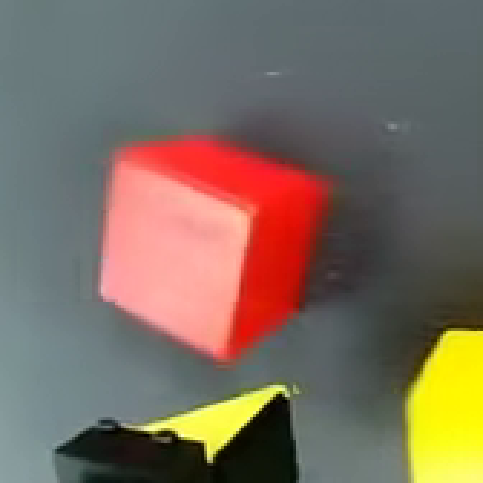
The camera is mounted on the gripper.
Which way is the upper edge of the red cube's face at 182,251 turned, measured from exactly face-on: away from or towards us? Towards
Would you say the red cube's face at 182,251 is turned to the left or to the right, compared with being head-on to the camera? Left
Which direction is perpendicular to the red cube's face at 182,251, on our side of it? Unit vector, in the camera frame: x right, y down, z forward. (-0.47, 0.20, -0.86)
